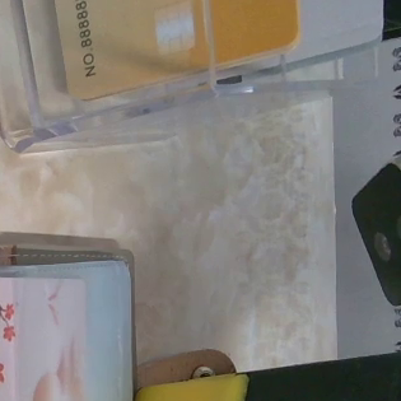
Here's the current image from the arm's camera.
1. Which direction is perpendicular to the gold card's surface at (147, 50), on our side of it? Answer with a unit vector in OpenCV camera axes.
(0.01, 0.12, -0.99)
